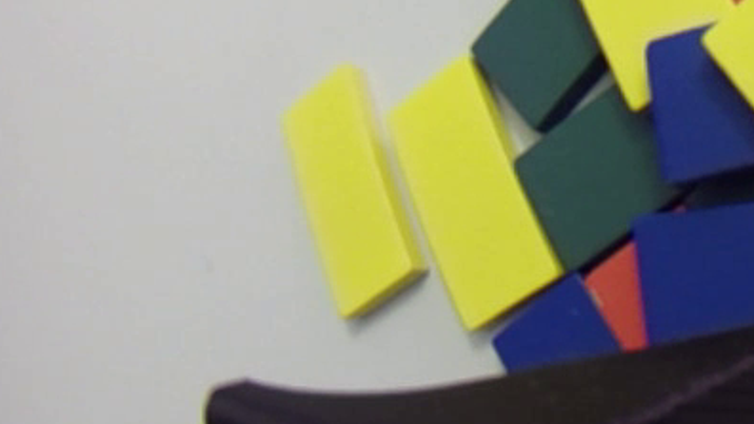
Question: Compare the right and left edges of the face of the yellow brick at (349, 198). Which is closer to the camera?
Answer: Right

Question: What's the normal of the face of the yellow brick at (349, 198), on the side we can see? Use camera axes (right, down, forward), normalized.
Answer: [-0.62, -0.05, -0.78]

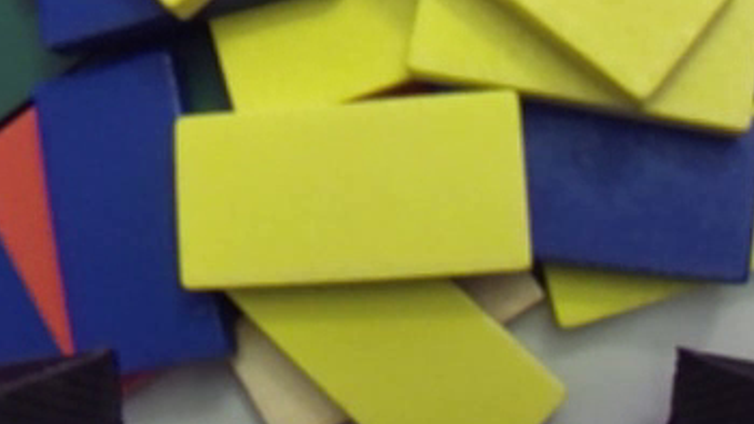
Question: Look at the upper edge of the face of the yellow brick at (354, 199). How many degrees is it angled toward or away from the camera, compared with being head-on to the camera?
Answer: 6° away

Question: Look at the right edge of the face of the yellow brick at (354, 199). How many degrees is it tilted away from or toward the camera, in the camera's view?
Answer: 10° toward

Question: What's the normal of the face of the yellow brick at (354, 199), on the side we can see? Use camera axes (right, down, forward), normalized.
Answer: [-0.15, -0.09, -0.98]

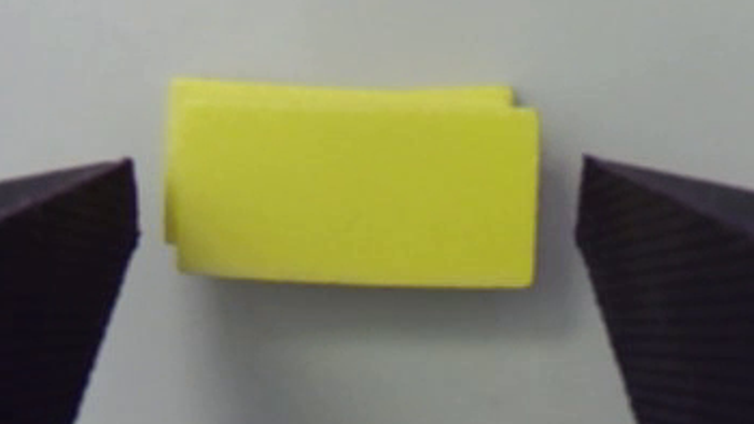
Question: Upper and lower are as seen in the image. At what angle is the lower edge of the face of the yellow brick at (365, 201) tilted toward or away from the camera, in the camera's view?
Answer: 9° away

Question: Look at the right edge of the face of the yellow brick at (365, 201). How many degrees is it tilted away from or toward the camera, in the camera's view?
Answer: 1° toward

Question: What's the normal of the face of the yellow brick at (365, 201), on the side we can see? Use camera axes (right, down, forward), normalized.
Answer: [0.00, 0.16, -0.99]

